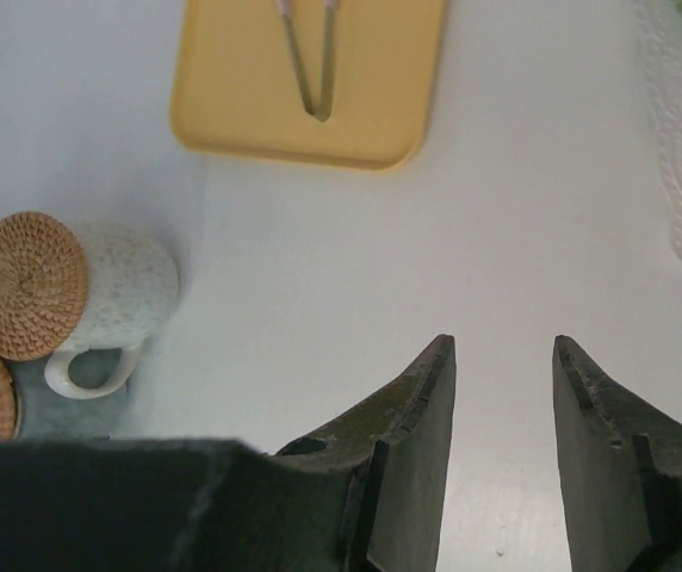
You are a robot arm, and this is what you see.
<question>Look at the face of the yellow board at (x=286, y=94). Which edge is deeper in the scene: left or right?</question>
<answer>Left</answer>
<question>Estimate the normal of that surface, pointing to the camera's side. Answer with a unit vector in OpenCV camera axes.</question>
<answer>(-0.49, -0.02, -0.87)</answer>
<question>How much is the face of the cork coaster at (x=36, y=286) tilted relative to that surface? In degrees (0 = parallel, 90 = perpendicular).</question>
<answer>1°</answer>
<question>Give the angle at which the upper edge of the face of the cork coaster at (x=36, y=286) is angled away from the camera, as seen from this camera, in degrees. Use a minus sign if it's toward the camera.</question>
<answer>4</answer>
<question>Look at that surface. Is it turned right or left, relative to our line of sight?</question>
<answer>Left</answer>
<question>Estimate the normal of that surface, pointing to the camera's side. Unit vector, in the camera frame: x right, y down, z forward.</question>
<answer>(-0.48, -0.04, -0.87)</answer>
